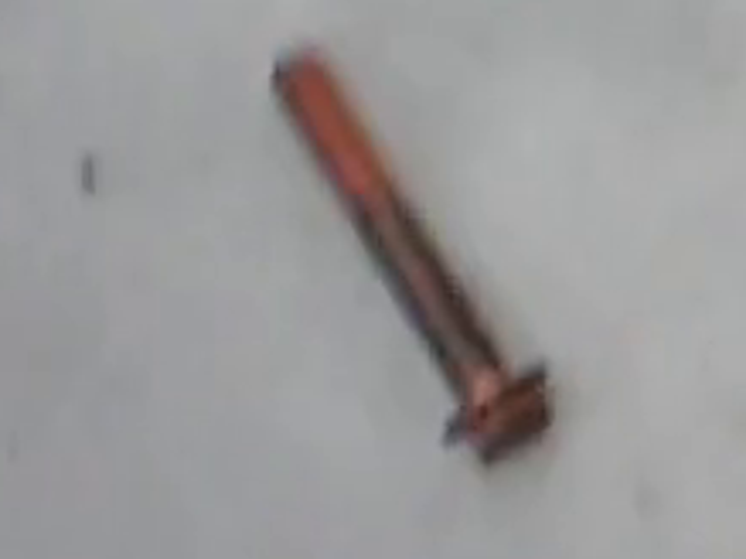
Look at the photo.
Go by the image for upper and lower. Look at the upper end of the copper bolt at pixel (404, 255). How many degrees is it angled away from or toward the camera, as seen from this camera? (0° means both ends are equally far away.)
7° away from the camera

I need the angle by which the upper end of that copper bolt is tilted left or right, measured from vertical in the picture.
30° left

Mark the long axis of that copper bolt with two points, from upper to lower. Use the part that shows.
(287, 55) and (518, 449)

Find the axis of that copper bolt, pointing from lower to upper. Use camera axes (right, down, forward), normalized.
(-0.49, -0.86, 0.11)

